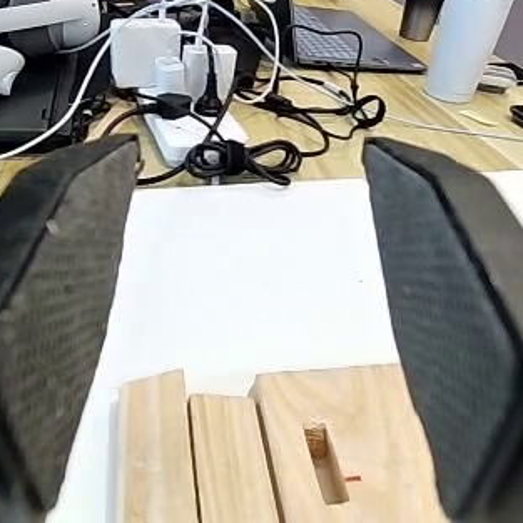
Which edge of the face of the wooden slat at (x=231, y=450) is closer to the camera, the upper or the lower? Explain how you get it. Normal (right, down, forward): [0.14, -0.72, -0.68]
Result: The lower edge.
